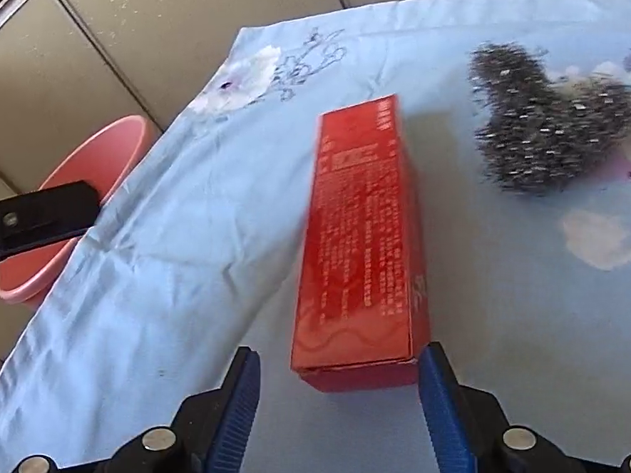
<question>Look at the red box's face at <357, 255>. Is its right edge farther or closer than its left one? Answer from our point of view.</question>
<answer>Closer.</answer>
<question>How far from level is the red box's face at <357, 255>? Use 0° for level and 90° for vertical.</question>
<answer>2°.</answer>
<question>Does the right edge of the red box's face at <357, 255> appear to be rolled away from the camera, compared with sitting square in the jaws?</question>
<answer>No.</answer>
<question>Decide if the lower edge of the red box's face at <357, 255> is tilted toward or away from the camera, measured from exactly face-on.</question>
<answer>Toward.</answer>
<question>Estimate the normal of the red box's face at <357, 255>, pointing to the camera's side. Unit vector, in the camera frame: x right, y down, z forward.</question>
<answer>x=-0.40, y=-0.59, z=-0.70</answer>
